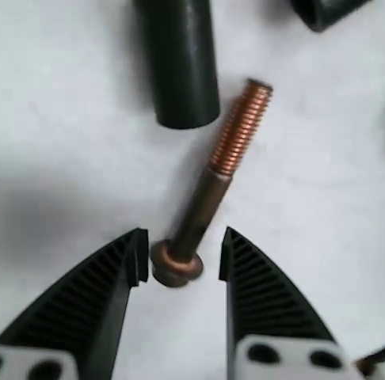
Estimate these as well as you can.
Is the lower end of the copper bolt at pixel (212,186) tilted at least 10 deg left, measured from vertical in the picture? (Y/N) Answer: Y
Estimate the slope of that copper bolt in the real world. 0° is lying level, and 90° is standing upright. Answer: 1 deg
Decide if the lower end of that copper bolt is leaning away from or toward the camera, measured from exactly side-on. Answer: away from the camera
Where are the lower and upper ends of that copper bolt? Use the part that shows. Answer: (166,285) and (260,82)
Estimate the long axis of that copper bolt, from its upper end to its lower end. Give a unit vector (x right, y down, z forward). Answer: x=-0.36, y=0.83, z=0.43
